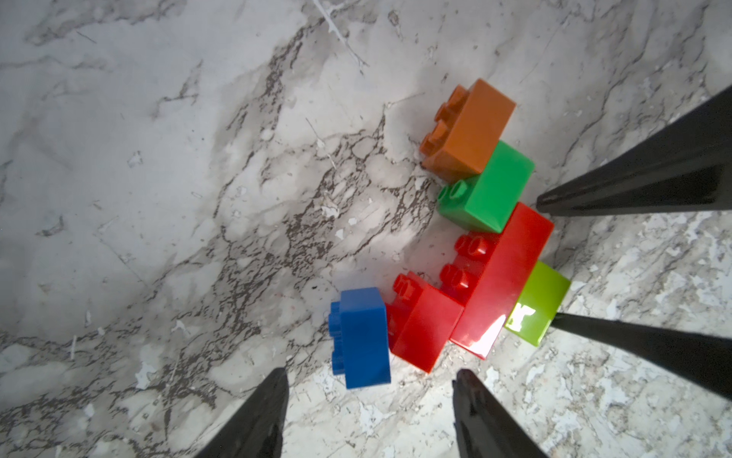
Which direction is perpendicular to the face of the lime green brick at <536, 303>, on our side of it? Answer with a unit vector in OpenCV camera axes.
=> (0.11, 0.08, -0.99)
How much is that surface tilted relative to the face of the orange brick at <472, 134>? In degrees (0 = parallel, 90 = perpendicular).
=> 5 deg
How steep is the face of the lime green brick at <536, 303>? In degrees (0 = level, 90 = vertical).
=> 3 deg
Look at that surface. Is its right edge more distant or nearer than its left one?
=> More distant
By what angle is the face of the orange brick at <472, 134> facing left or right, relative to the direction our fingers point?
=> Right by 3 deg
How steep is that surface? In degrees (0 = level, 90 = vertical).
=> 3 deg
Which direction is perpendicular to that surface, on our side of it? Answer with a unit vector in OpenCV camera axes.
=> (0.03, 0.04, -1.00)
